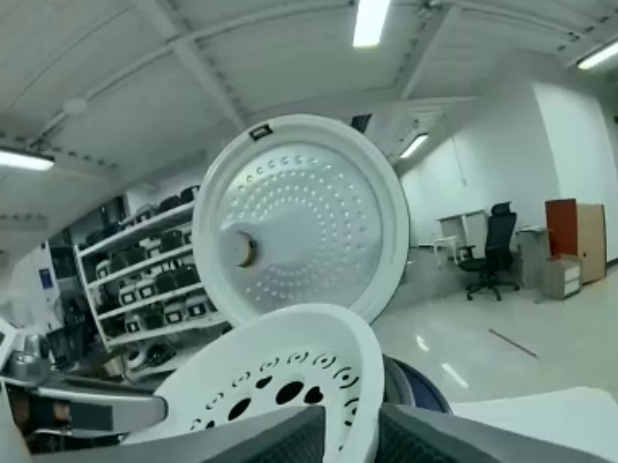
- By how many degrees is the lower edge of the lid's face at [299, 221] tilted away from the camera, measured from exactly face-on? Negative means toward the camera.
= -4
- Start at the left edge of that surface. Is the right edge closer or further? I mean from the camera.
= Closer.
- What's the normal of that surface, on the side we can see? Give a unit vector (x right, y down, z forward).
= x=-0.36, y=-0.03, z=-0.93
